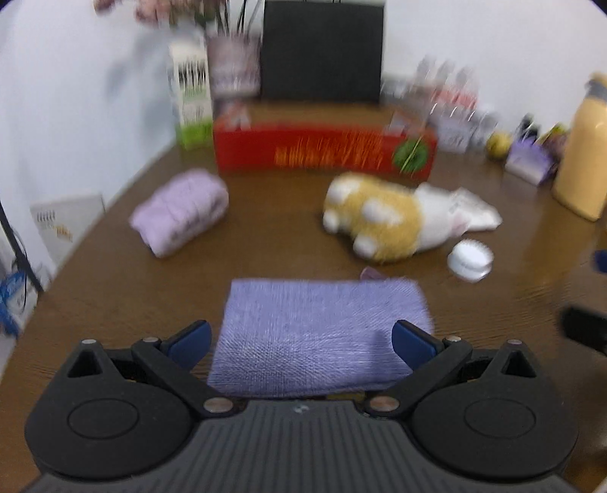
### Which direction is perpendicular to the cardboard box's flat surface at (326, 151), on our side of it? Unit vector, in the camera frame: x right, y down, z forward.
x=0.00, y=0.63, z=-0.78

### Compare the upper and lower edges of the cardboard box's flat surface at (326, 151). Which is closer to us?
upper

